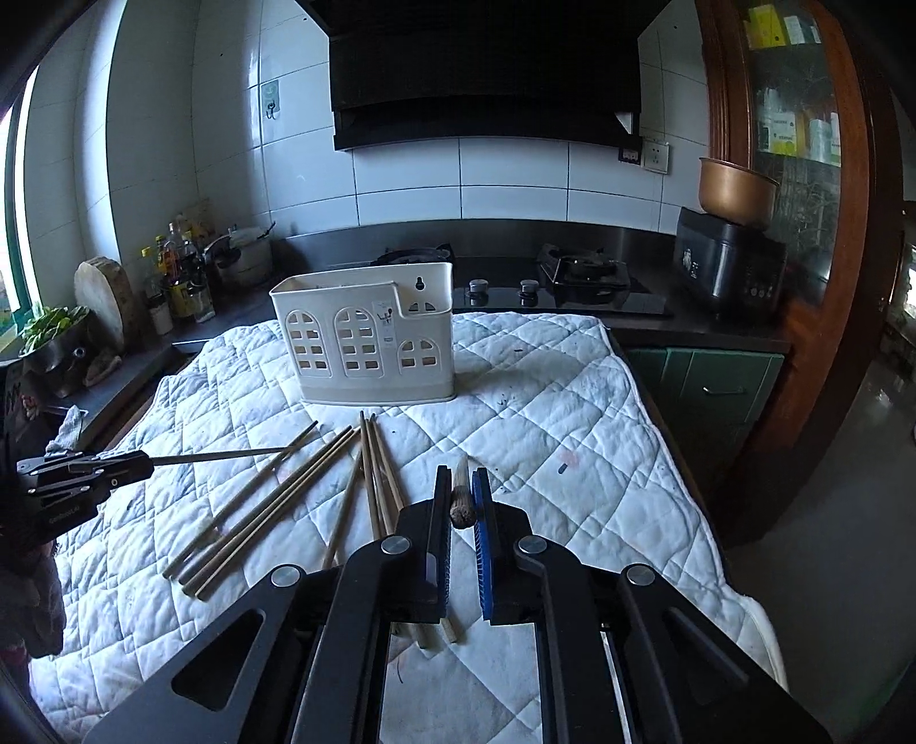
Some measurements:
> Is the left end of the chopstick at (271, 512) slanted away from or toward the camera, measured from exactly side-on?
Toward the camera
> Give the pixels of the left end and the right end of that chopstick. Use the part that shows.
(191, 591) and (355, 432)
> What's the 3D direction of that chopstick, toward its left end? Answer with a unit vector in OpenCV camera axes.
[-0.47, 0.48, -0.74]
